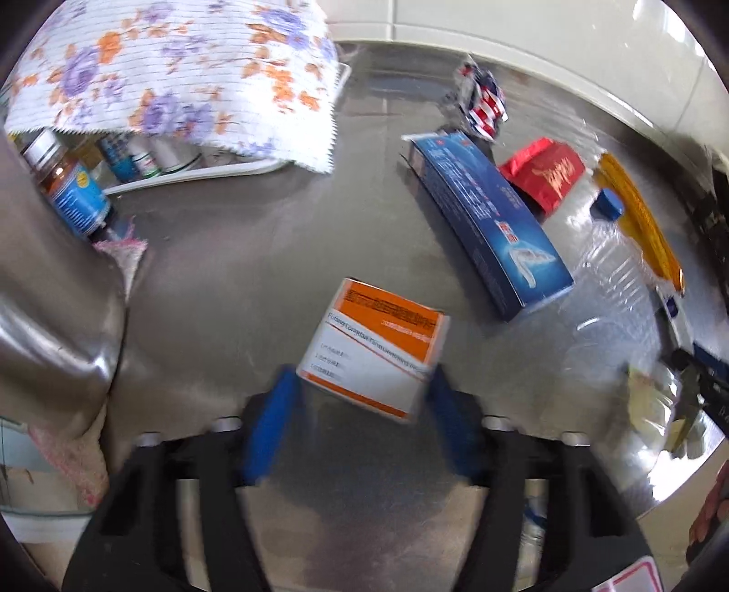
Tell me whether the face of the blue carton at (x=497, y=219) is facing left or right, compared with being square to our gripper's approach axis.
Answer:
Left.
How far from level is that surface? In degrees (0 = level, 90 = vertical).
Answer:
6 deg.
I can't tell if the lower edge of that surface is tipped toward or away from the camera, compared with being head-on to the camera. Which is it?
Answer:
Toward.
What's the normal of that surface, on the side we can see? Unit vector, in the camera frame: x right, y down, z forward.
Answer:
(-0.09, -0.42, -0.90)
